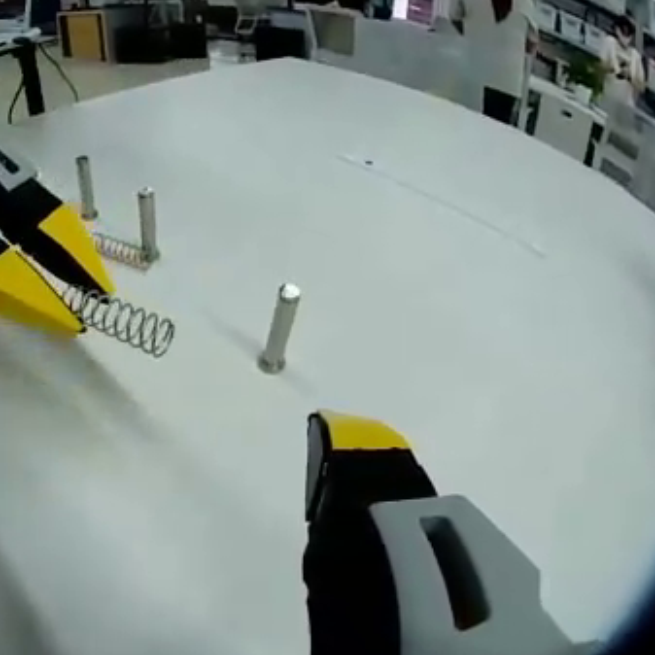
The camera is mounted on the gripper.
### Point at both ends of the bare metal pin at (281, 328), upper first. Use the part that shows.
(291, 283) and (268, 372)

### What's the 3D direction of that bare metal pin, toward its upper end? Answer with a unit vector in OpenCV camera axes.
(0.24, -0.68, -0.69)

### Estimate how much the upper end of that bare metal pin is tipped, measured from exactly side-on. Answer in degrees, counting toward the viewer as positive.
46

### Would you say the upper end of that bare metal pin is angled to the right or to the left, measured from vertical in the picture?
to the right

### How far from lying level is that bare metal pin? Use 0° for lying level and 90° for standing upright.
89 deg

